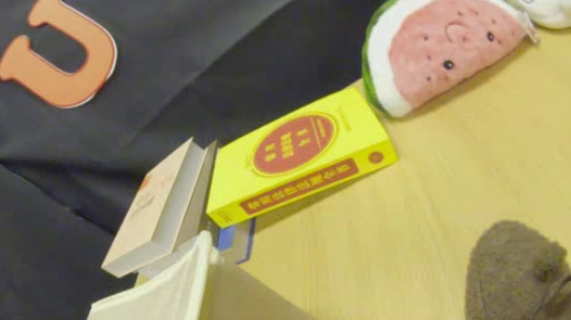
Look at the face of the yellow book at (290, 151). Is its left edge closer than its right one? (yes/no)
no
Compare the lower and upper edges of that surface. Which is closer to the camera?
lower
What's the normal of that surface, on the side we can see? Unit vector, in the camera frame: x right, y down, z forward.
x=-0.51, y=-0.68, z=-0.52
